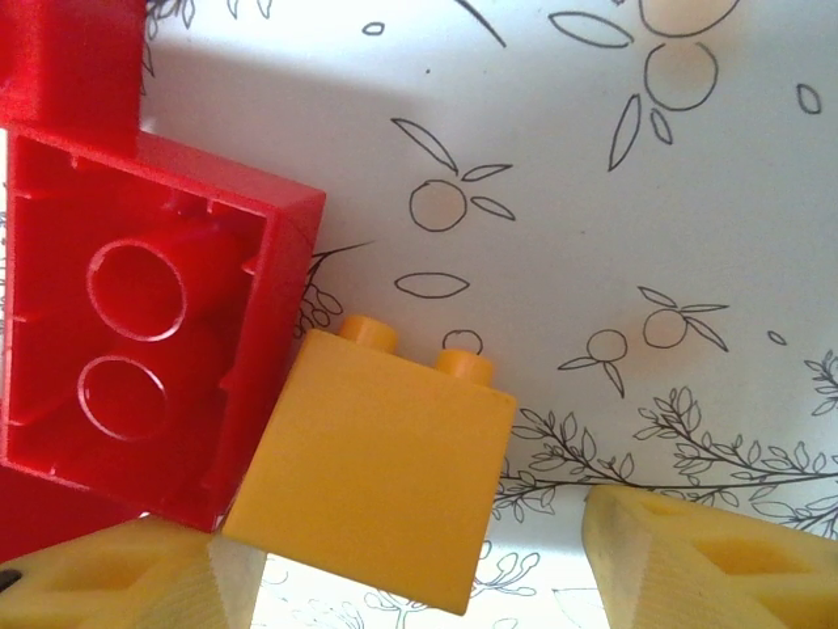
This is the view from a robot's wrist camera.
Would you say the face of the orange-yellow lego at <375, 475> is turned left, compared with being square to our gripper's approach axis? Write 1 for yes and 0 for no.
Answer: 0
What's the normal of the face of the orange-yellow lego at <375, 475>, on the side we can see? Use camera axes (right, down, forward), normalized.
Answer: x=0.14, y=-0.30, z=-0.94
